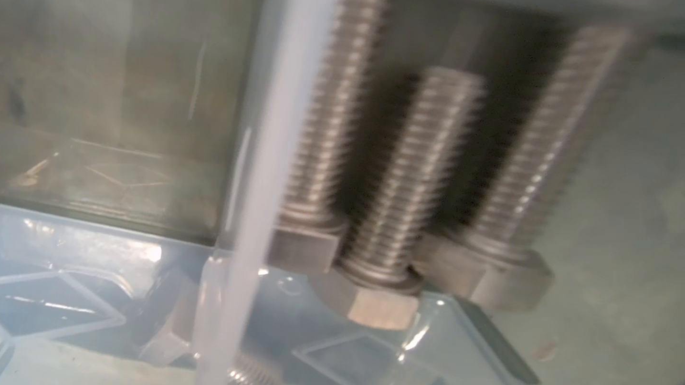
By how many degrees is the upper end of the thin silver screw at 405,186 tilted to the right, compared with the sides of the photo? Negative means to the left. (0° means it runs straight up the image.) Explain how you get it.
Ends: upper 455,69; lower 363,285
Result: 23
